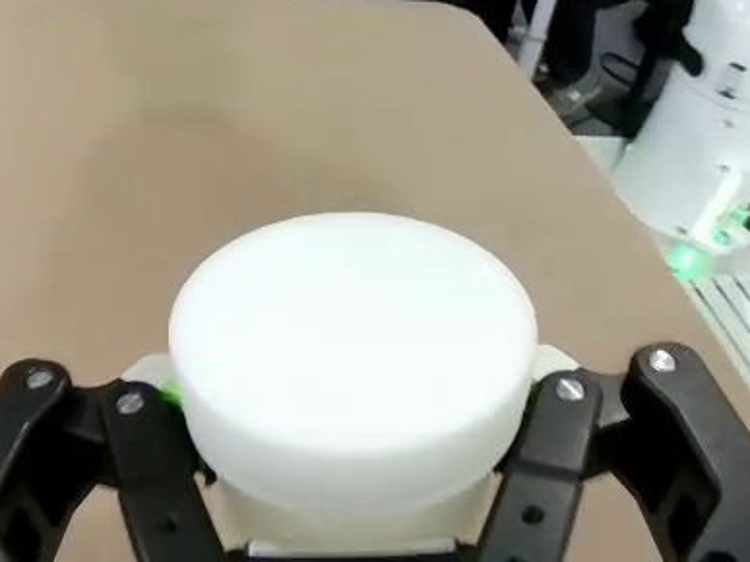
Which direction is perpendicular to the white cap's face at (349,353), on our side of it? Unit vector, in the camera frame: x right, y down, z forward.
(0.01, -0.70, -0.71)
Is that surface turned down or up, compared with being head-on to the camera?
Up.
